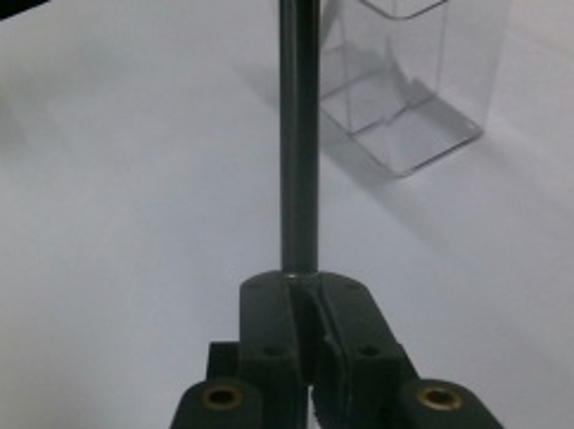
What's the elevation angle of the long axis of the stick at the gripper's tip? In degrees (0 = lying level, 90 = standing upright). 47°.
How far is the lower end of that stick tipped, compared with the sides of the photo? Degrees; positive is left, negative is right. 1
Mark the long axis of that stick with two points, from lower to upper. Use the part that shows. column 298, row 271 and column 301, row 0
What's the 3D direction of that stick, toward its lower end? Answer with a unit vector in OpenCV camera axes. x=0.00, y=1.00, z=0.09
